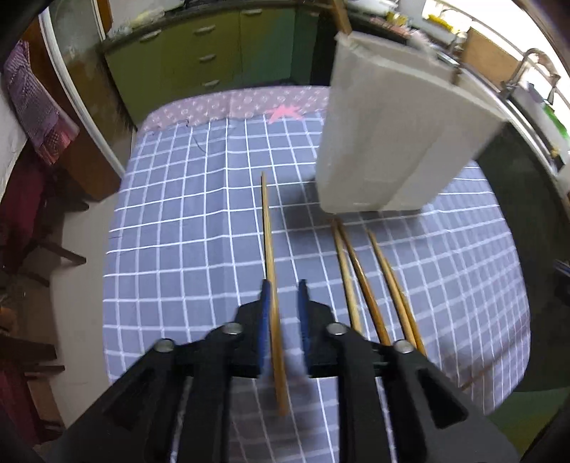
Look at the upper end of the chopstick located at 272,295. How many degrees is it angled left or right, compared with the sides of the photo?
5° left
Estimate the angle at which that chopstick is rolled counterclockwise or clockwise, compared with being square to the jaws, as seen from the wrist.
7° counterclockwise
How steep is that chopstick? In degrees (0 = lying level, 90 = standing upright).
0°
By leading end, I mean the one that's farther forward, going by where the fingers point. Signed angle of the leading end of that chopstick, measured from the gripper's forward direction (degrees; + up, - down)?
50
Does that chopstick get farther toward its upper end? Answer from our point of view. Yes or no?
yes
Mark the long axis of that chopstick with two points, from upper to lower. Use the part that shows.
263,172 and 284,415
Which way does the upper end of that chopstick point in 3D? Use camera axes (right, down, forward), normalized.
[-0.10, -0.91, 0.41]
